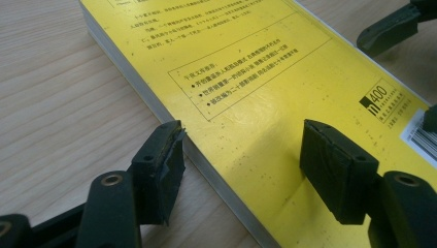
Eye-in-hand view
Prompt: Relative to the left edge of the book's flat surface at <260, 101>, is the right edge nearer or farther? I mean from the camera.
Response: Farther

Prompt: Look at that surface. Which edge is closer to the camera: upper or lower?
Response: Lower

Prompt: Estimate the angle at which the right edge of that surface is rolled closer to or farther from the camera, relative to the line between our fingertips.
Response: 12 degrees farther

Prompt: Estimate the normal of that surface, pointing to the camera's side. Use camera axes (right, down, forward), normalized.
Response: [0.20, -0.48, -0.85]

